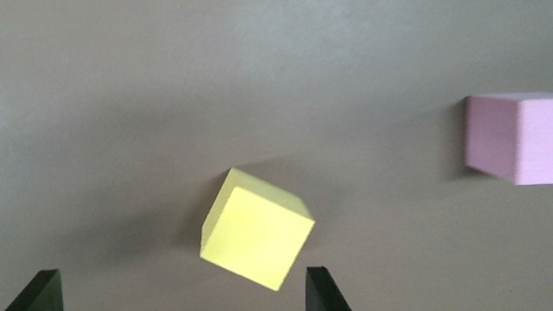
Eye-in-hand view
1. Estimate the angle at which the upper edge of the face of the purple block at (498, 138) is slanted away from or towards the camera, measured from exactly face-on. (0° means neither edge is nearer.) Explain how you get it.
Normal (right, down, forward): x=-0.99, y=0.04, z=-0.13
Result: 4 degrees towards
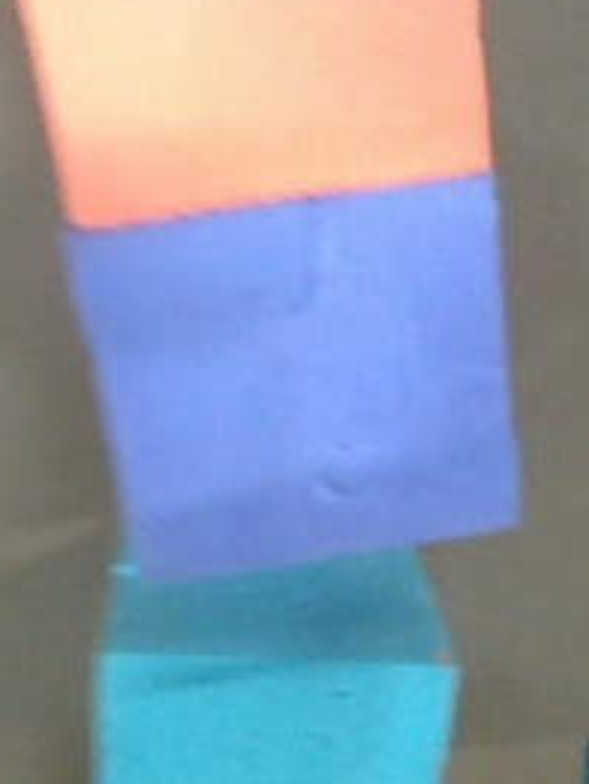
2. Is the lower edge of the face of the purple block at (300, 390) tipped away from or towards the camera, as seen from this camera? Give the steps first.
Normal (right, down, forward): x=0.10, y=0.41, z=-0.90
Result: away
